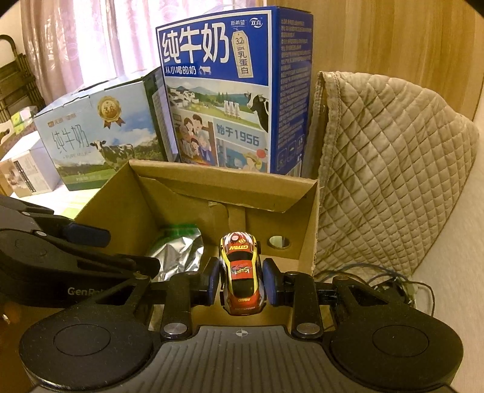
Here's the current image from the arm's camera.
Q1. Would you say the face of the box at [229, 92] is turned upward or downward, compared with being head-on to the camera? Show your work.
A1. Normal (right, down, forward): [-0.63, 0.54, -0.56]
Result: Down

